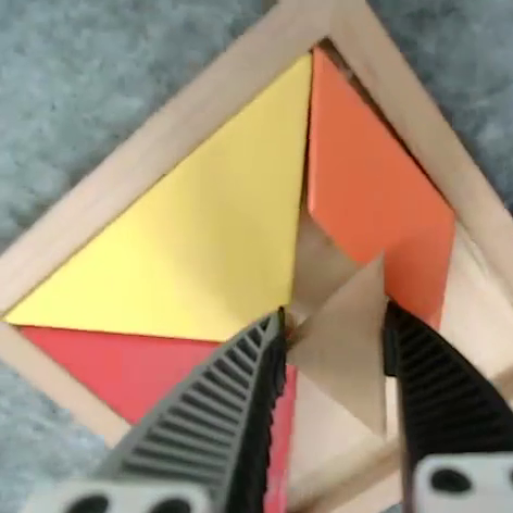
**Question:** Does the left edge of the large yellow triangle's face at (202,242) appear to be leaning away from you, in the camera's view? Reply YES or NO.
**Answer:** YES

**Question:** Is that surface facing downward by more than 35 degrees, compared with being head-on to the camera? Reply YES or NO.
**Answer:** NO

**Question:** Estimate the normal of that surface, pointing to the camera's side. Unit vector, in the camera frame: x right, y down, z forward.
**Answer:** x=-0.15, y=0.43, z=-0.89

